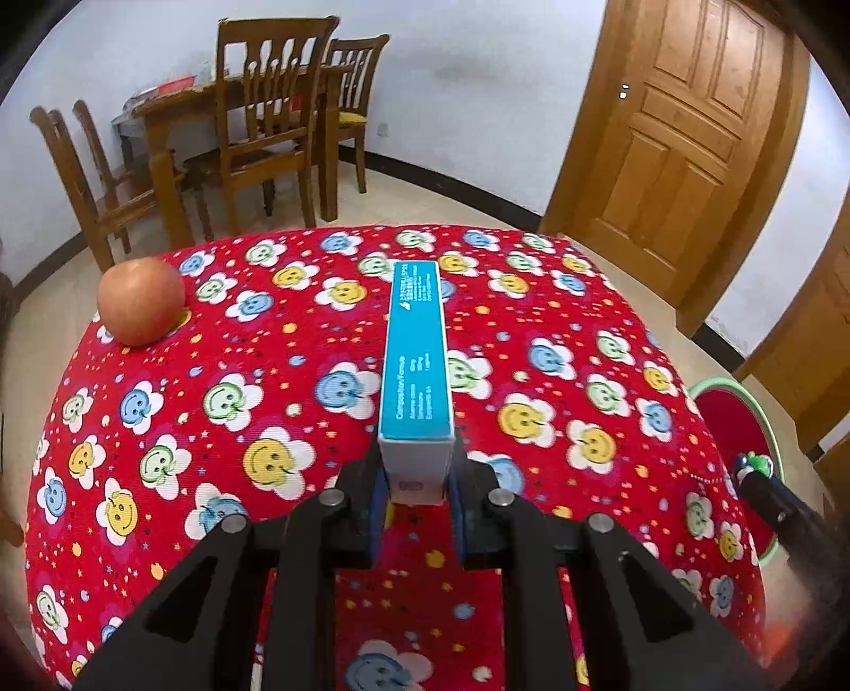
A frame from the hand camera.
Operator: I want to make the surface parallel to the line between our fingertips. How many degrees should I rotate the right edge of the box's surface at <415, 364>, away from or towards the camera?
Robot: turn it away from the camera by 3 degrees
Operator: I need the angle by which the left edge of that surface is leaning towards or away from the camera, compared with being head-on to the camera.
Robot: away by 4 degrees
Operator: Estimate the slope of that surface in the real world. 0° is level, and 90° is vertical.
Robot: 9 degrees
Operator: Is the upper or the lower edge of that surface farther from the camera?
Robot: upper
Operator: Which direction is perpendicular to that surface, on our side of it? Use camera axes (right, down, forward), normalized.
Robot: [-0.03, -0.69, -0.72]
